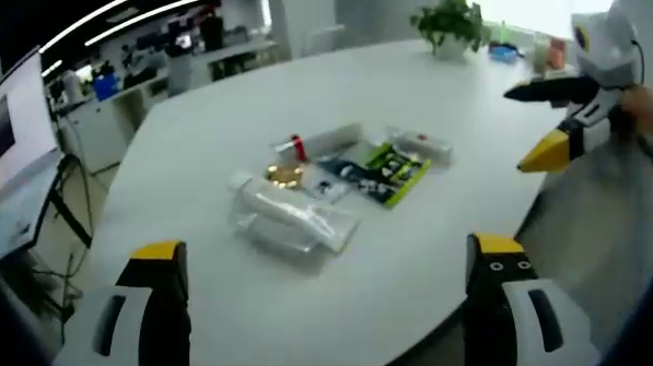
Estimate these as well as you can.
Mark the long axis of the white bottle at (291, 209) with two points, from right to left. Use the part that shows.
(353, 233) and (230, 181)
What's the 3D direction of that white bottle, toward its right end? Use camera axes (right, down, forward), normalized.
[0.90, 0.30, -0.32]
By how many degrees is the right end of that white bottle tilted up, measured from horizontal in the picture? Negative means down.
-23
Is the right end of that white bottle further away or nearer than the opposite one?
Nearer.
